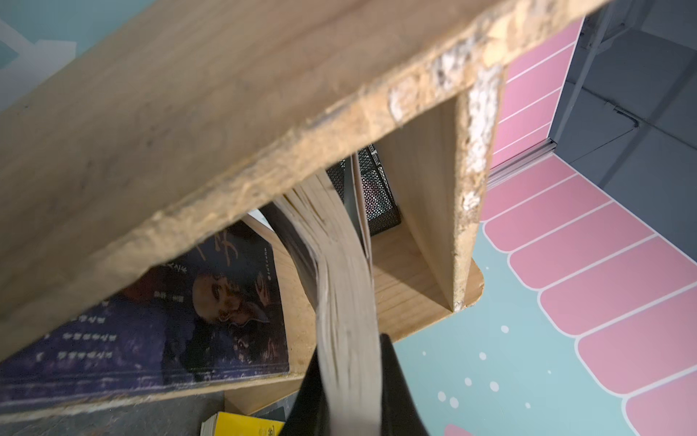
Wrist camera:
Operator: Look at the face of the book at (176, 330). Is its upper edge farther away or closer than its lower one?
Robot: farther away
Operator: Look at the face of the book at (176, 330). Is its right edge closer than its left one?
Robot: no
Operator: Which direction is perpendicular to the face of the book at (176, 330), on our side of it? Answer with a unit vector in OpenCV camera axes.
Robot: x=0.90, y=-0.41, z=-0.14
